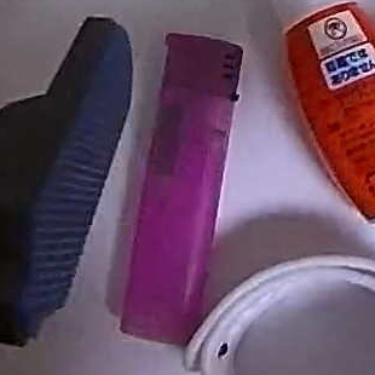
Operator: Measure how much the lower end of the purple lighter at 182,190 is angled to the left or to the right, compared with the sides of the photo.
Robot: To the left by 9 degrees.
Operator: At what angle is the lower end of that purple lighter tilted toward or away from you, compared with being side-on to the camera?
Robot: Away from me by 3 degrees.
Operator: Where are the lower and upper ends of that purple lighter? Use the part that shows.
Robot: 159,342 and 205,36
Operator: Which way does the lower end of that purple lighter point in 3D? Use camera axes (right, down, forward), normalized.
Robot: [-0.15, 0.99, 0.05]
